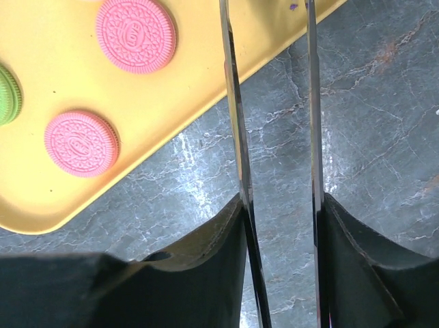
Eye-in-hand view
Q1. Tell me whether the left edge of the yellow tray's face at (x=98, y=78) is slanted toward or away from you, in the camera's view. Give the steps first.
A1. Normal (right, down, forward): [-0.18, 0.31, -0.93]
Result: away

